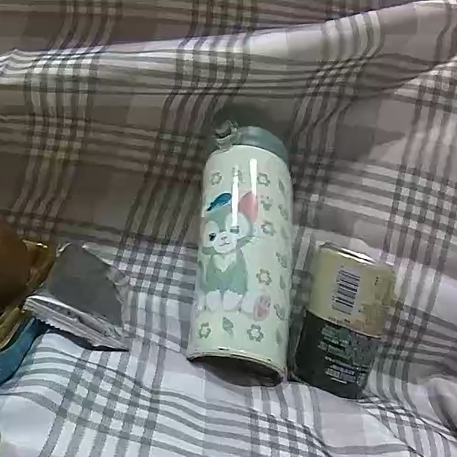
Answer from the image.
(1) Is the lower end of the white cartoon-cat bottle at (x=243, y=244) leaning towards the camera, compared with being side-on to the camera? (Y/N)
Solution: Y
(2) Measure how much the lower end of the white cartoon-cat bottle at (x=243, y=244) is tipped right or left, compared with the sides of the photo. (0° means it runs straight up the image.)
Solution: left by 2°
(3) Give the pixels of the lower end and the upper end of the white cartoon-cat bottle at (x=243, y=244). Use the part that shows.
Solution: (x=234, y=369) and (x=243, y=121)
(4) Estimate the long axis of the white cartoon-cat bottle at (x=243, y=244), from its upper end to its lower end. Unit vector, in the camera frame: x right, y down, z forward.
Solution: (-0.07, 0.87, -0.49)
